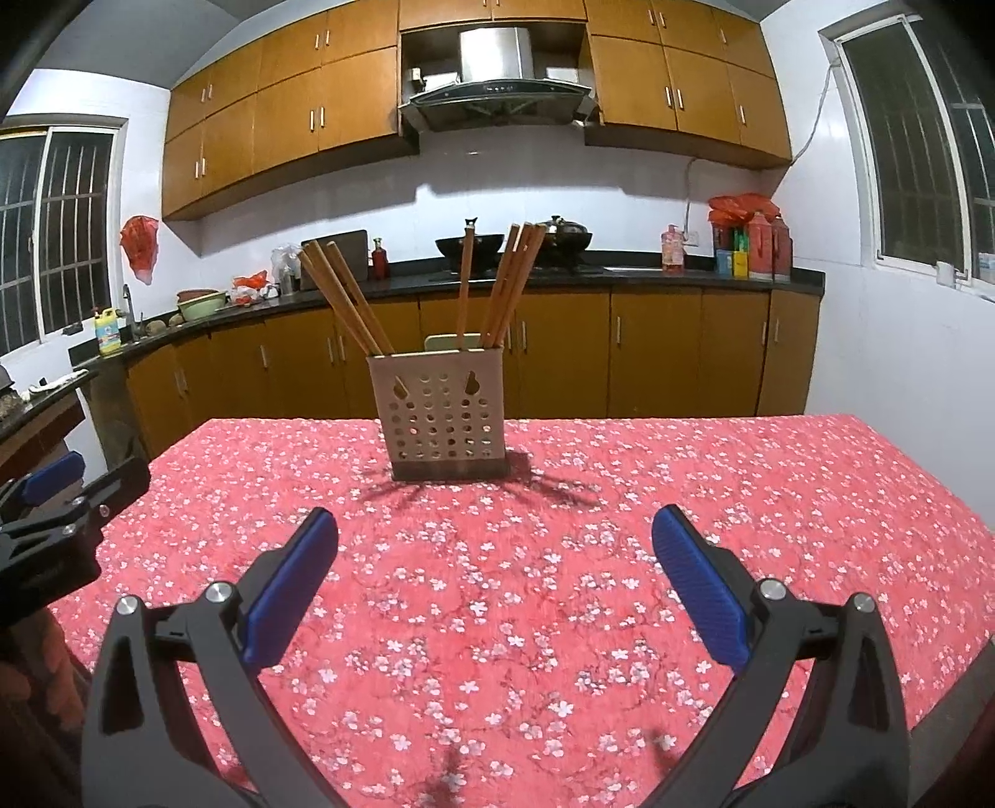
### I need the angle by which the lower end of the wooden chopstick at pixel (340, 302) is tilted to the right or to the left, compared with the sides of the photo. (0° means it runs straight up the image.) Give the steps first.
Ends: lower (376, 357); upper (305, 246)
Result: 33 degrees to the right.

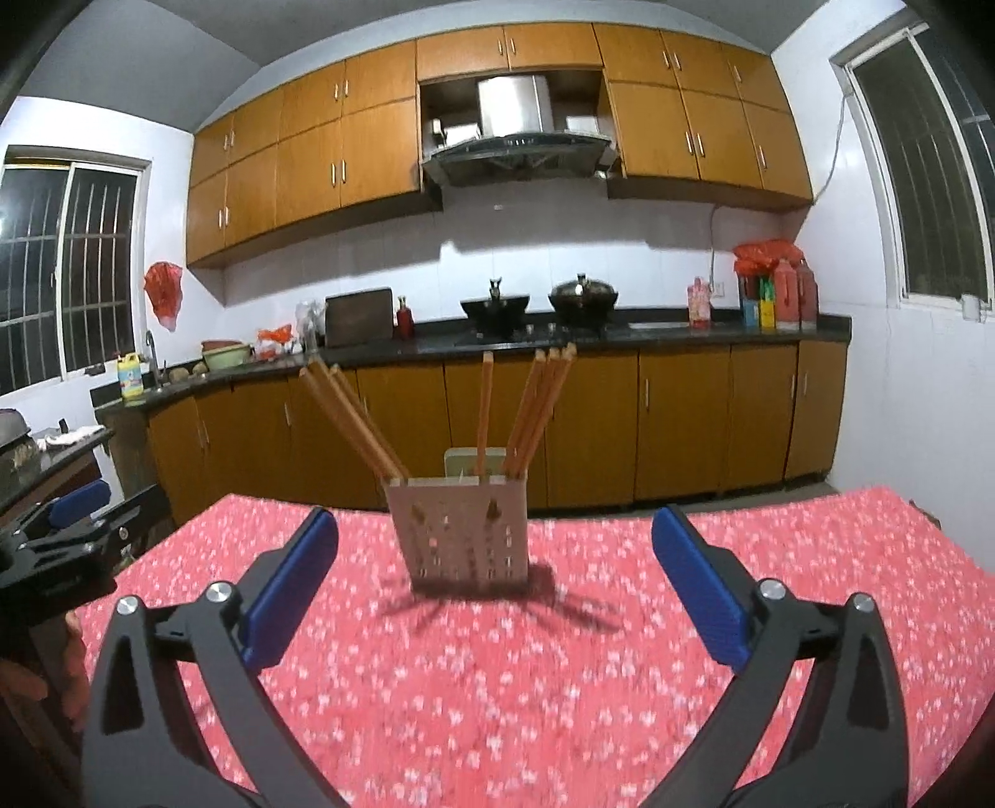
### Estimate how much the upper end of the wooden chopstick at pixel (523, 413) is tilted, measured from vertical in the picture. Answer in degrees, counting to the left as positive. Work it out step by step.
Ends: upper (543, 350); lower (503, 475)
Result: -18

